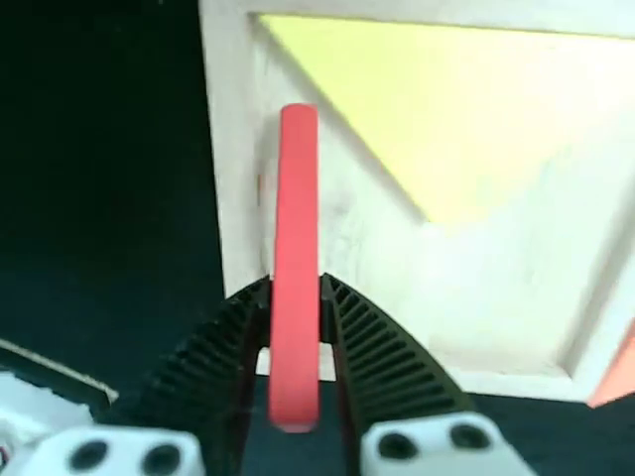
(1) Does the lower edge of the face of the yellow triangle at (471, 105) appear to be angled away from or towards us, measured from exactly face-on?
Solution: Away from us
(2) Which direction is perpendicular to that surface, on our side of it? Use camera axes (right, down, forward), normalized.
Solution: [-0.02, 0.54, -0.84]
